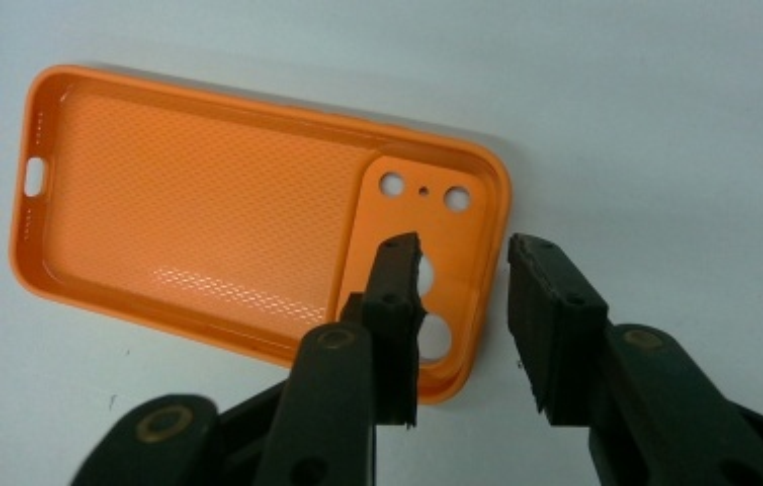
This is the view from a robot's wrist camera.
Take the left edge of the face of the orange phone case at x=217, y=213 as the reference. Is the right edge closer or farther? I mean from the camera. Closer
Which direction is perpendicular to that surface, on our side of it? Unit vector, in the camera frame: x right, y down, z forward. [-0.22, 0.08, -0.97]
